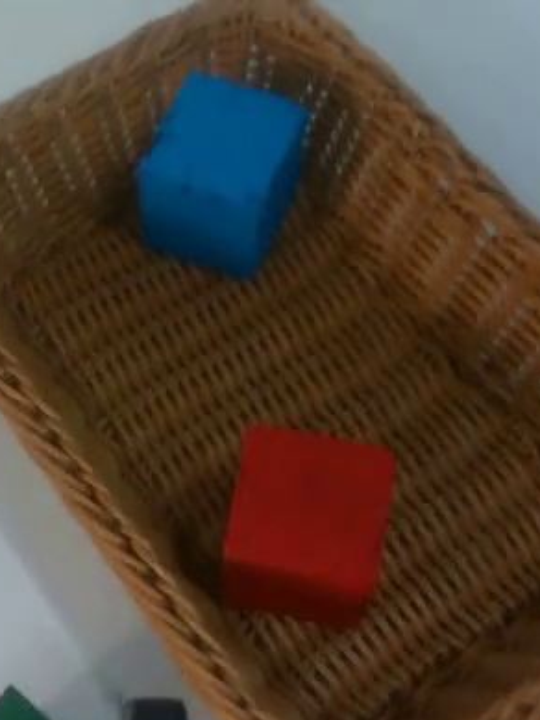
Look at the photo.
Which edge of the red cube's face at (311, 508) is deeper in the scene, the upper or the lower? Upper.
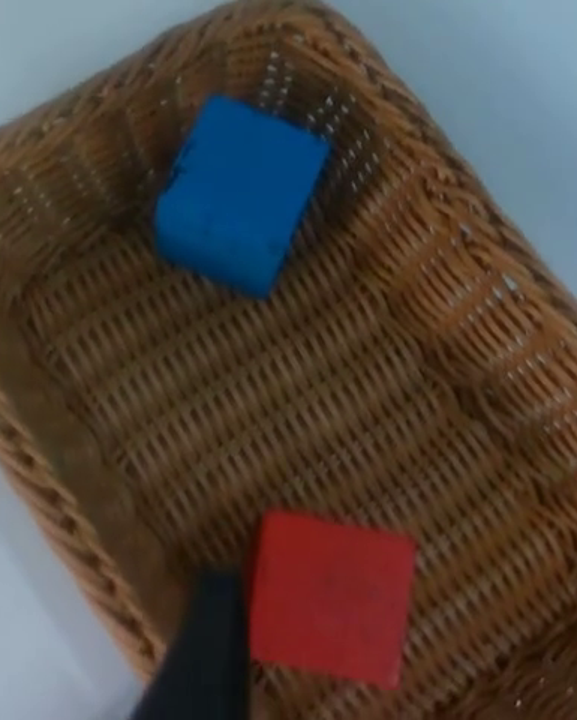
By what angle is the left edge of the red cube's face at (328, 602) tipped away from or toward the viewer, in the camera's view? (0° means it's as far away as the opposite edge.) Toward by 11 degrees.
